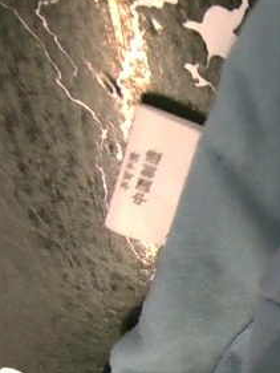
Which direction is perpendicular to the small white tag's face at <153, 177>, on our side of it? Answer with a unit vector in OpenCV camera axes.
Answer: [-0.20, 0.46, -0.87]
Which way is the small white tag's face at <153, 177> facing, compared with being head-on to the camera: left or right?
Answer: Left
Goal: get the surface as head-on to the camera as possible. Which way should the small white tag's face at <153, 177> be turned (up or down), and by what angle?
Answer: Turn it 27° up
